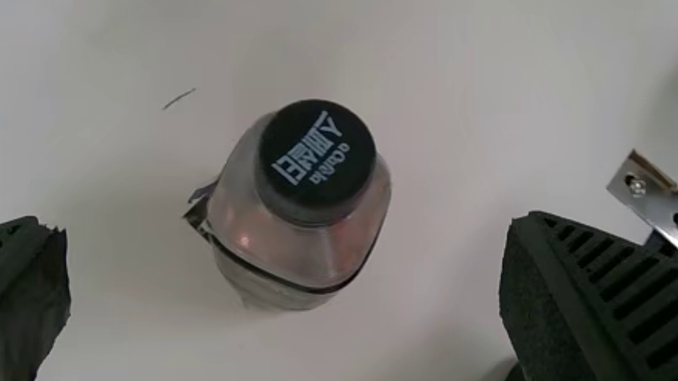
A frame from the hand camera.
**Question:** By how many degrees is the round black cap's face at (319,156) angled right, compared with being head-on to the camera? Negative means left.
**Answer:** 9

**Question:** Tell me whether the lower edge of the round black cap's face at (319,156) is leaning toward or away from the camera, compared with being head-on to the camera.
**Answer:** toward the camera

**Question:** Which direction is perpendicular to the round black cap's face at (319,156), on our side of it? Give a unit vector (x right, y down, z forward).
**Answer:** (0.17, -0.33, -0.93)

